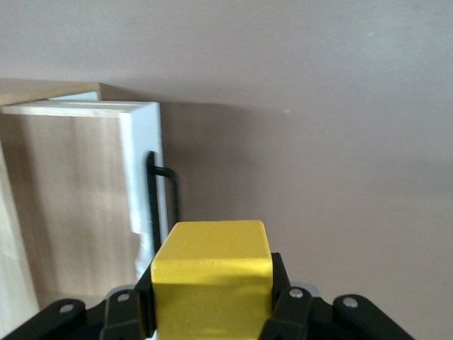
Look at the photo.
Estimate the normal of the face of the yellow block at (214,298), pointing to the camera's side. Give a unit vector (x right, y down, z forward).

(-0.04, 0.22, -0.97)

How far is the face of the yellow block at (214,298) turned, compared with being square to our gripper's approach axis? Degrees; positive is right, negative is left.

-1

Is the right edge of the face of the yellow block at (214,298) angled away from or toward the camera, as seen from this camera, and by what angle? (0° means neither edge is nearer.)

5 deg toward

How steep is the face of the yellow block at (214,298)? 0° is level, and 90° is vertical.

11 deg

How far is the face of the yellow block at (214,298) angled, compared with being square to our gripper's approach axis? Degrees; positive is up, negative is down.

-4

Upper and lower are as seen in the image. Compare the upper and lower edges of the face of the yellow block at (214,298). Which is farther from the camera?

lower

